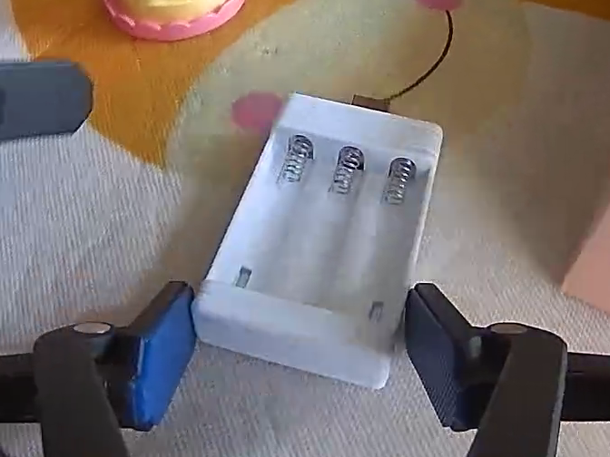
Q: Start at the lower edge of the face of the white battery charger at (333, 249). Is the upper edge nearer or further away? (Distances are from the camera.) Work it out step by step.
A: Normal (right, down, forward): (-0.03, -0.54, -0.84)
Result: further away
